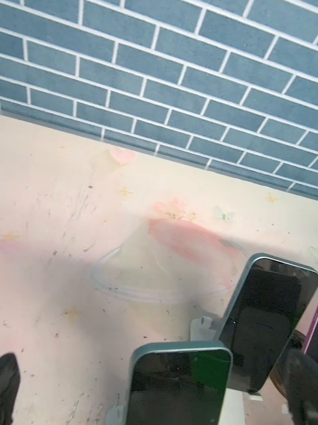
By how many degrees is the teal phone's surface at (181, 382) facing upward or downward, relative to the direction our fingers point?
11° up
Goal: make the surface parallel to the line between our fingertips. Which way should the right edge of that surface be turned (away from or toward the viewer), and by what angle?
turn it 13° toward the viewer
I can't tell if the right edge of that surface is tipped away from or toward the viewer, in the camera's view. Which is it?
away
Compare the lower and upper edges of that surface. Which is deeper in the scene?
lower
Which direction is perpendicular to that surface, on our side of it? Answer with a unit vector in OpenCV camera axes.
(0.26, 0.29, -0.92)
